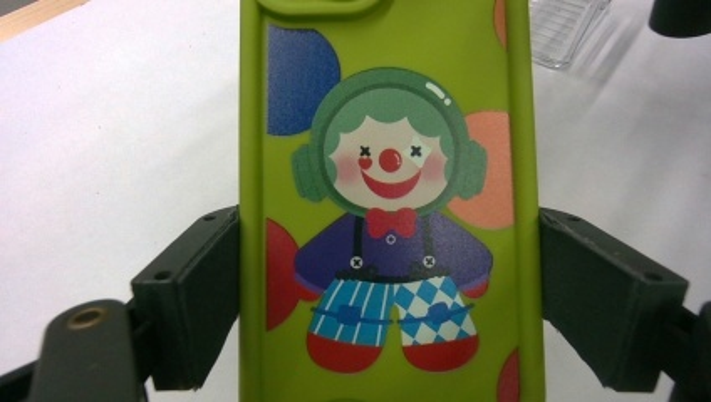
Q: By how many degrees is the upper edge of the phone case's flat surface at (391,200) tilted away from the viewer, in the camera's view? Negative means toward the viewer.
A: 3
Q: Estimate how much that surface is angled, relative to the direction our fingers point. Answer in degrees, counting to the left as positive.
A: 0
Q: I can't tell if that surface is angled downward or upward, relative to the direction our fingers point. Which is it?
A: Up.
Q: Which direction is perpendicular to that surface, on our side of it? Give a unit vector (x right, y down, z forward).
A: x=0.00, y=-0.05, z=-1.00
